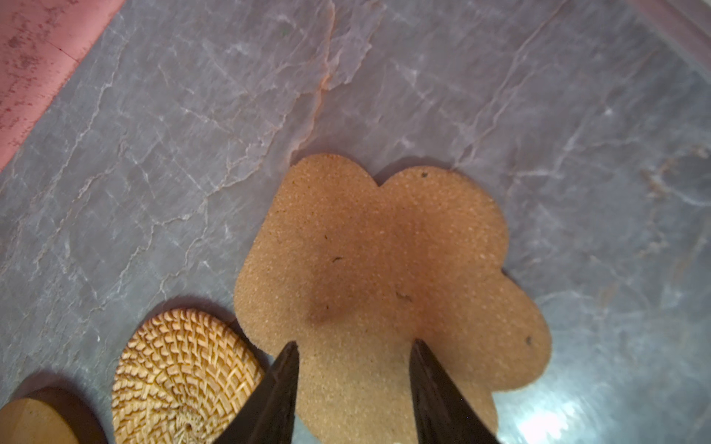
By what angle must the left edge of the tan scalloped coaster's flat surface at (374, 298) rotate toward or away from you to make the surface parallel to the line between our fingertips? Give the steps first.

Normal (right, down, forward): [-0.22, 0.00, -0.97]
Line between the fingertips: [1.00, 0.01, 0.01]
Result: Turn it 14 degrees toward me.

